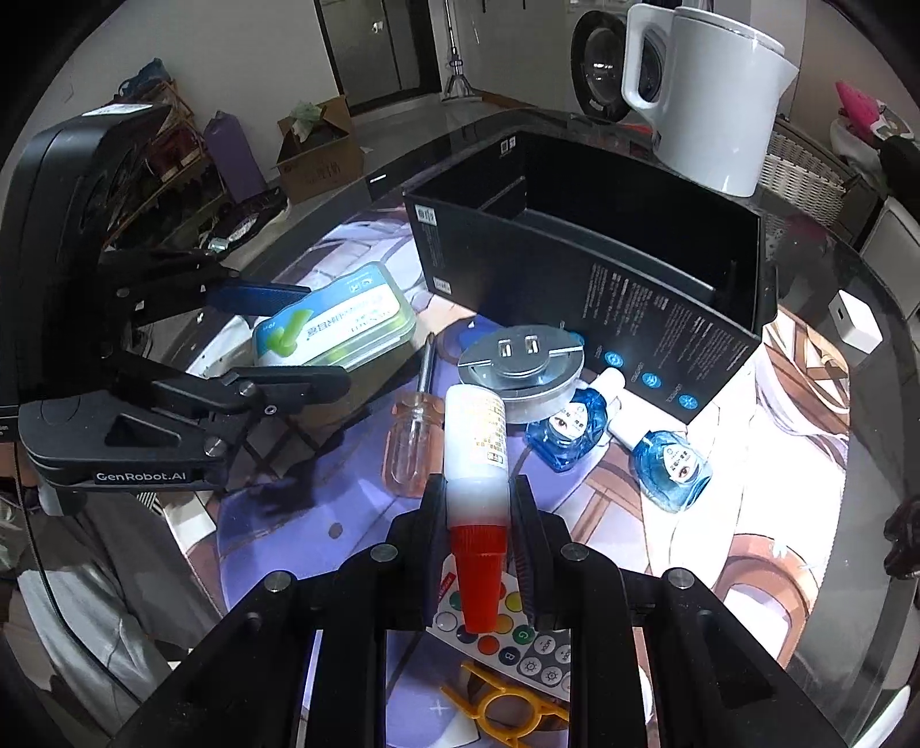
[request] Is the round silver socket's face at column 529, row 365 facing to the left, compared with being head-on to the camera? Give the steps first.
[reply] Normal (right, down, forward): (-0.39, -0.60, -0.69)
Result: yes
